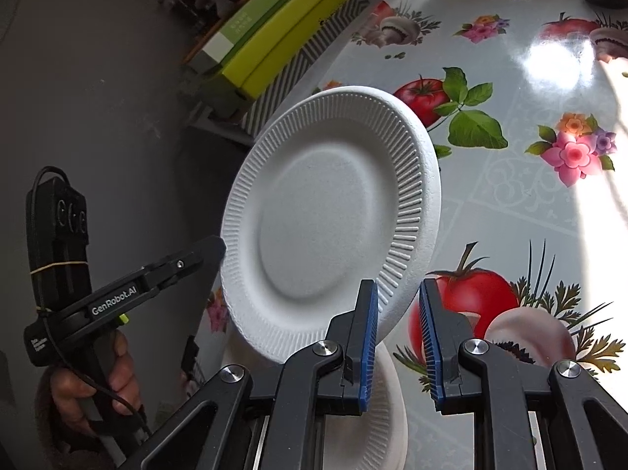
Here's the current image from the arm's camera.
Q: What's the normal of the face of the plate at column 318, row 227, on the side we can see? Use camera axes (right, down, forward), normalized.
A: [-0.69, -0.23, -0.68]
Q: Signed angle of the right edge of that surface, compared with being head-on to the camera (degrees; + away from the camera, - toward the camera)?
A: -45
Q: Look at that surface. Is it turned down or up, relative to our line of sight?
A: Up.
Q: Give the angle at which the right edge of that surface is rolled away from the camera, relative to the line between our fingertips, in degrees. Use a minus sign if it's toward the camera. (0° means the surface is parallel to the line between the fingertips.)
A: -30
